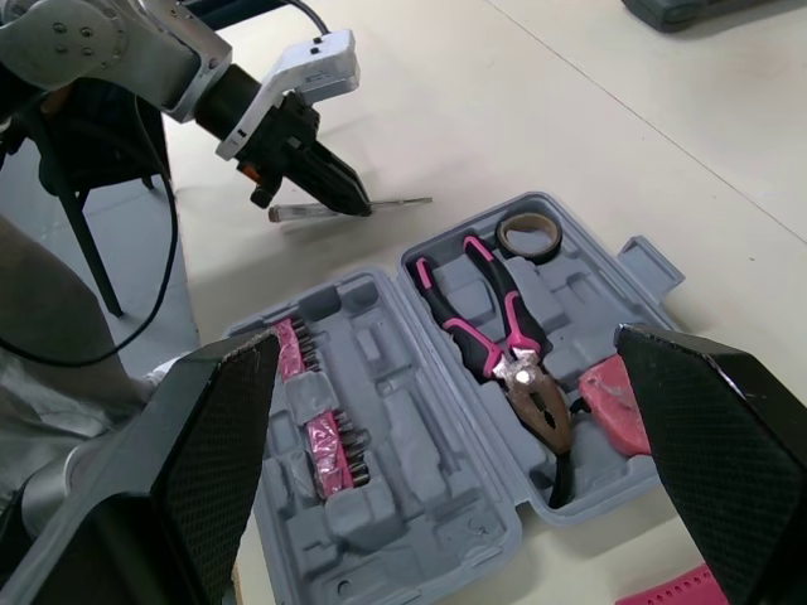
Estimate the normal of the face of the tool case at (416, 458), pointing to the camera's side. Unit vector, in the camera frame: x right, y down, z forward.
x=-0.24, y=-0.60, z=-0.77
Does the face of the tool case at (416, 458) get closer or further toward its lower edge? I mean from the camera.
closer
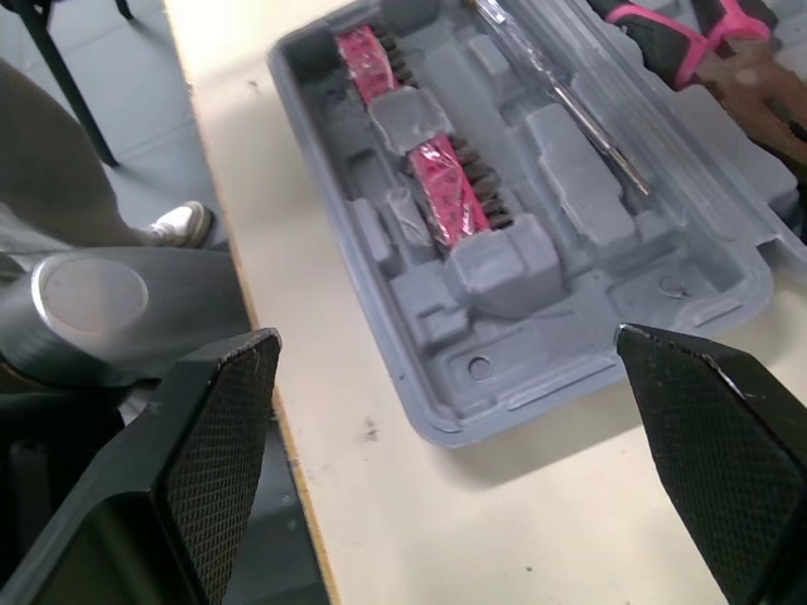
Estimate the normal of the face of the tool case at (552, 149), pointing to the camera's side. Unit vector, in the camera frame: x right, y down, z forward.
x=-0.27, y=-0.39, z=-0.88
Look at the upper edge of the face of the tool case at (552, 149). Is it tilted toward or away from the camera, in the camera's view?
away from the camera
